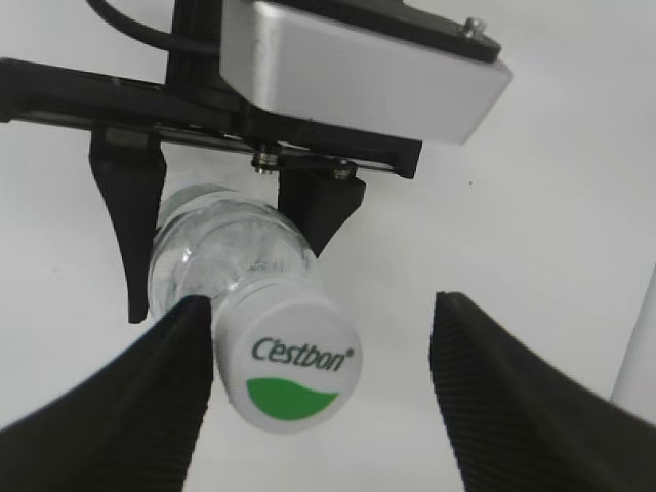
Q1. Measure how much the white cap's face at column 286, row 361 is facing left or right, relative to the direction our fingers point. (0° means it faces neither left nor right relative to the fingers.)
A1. right by 17 degrees

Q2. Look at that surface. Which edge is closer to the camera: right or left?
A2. left

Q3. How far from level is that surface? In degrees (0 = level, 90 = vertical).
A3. 2 degrees

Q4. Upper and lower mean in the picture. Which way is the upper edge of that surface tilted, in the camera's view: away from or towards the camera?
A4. towards

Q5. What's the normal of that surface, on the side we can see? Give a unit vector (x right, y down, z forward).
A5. x=0.30, y=0.12, z=-0.95

